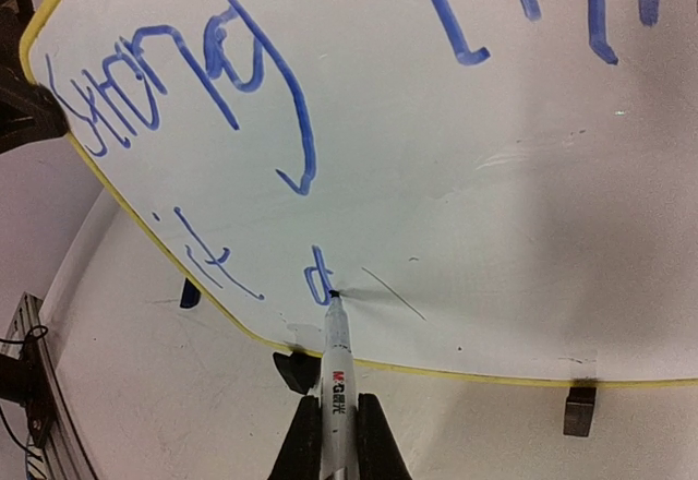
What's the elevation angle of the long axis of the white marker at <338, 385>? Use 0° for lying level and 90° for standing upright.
30 deg
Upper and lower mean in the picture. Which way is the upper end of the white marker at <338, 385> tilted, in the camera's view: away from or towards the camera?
Away
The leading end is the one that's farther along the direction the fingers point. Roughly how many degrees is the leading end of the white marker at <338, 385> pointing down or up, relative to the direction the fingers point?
Down by 3 deg
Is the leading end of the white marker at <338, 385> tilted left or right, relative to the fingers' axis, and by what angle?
Left by 1 deg
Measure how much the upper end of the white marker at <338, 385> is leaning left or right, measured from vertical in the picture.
Left by 2 deg
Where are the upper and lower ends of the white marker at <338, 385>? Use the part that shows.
<335, 291> and <341, 479>
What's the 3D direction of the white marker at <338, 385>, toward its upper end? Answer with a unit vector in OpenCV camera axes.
(-0.05, -0.45, 0.89)
